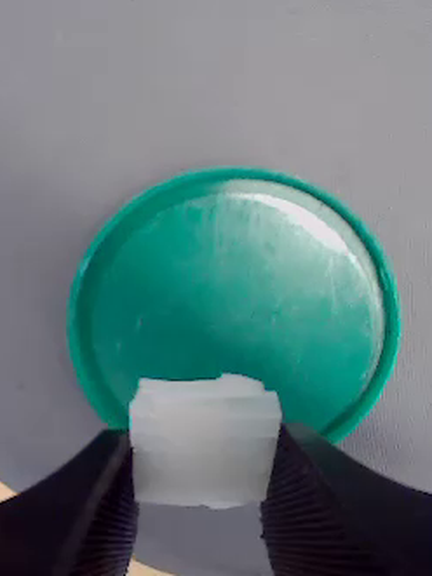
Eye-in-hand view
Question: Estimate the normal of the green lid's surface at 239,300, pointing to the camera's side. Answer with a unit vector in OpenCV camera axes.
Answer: x=-0.09, y=0.17, z=-0.98

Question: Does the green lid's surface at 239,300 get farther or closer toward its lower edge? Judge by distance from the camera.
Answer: farther

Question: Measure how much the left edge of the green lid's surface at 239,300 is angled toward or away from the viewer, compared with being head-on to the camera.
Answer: 3 degrees away from the viewer

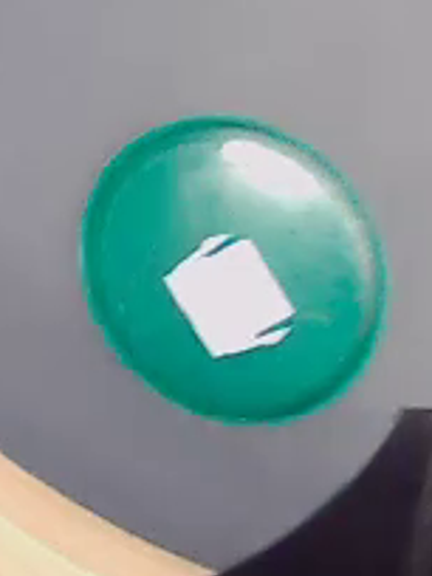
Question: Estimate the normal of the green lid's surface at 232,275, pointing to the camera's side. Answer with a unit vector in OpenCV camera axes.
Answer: x=-0.22, y=0.10, z=-0.97

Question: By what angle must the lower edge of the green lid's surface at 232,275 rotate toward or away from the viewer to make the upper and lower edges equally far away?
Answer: turn it 5 degrees toward the viewer

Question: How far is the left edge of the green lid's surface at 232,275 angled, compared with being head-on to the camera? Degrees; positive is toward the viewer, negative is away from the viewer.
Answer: -12

